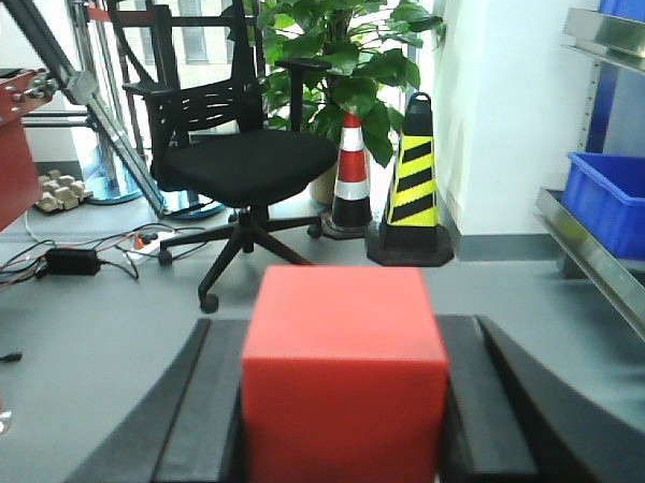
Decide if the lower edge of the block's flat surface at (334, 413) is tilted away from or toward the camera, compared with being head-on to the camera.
Away.
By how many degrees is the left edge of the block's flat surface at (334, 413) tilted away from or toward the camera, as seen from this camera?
1° toward.
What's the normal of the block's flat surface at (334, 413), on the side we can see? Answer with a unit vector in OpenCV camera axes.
x=0.00, y=0.40, z=-0.92
